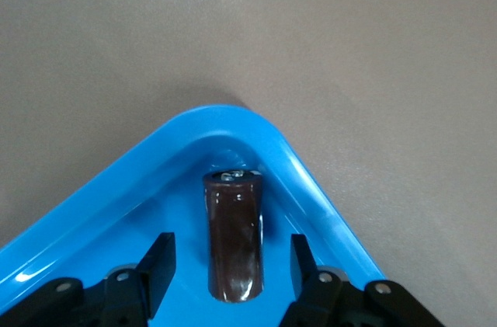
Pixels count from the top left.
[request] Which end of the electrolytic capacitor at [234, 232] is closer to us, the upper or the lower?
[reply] Upper
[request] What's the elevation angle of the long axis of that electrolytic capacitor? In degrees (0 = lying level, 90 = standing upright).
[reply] 1 deg
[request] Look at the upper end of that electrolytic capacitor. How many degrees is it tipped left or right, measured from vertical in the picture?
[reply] Left by 4 deg
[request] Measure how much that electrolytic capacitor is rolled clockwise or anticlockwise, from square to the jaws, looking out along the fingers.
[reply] Anticlockwise by 2 deg
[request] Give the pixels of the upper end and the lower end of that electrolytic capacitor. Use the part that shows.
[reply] [229, 170] and [239, 301]
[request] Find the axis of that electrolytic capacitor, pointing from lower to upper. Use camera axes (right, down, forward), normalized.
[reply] [-0.06, -0.97, -0.23]
